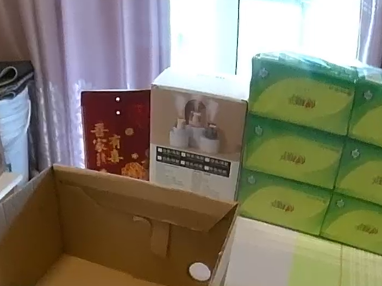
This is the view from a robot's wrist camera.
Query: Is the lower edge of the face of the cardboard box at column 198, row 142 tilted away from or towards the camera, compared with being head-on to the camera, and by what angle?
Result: Away by 22°.
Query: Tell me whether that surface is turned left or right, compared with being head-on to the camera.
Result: Left.
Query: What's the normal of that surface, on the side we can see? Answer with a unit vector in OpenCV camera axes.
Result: [-0.27, 0.36, -0.89]
